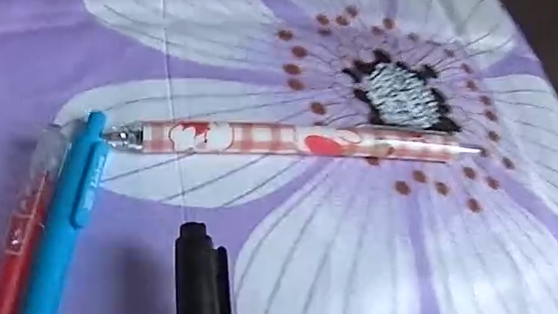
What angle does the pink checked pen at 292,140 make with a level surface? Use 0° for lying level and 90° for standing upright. 2 degrees
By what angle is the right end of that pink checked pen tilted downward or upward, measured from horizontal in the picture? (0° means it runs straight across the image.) Downward by 2 degrees
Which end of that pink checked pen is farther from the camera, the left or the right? The right end
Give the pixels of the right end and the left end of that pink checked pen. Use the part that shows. 479,152 and 103,139
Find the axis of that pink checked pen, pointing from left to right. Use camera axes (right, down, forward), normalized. [0.94, 0.01, 0.35]
